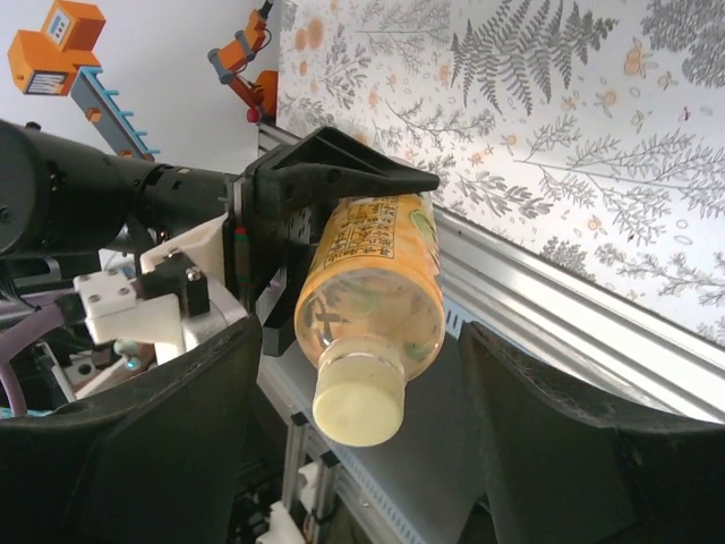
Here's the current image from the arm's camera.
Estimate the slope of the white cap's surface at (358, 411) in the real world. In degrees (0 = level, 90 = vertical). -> 45°
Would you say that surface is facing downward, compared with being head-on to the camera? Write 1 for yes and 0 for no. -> 1
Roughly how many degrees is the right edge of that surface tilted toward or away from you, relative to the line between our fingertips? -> 7° toward me
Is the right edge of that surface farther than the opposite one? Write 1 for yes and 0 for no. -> 0
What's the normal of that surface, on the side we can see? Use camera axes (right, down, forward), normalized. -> x=-0.13, y=0.35, z=-0.93
